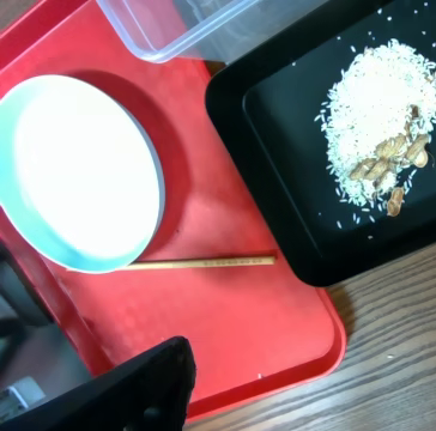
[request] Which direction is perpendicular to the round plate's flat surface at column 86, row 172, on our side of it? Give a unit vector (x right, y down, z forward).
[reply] x=-0.53, y=0.25, z=-0.81
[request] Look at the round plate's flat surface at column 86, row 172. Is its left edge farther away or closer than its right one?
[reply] Farther away.
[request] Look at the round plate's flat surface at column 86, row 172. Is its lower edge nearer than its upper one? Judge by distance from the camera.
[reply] No.
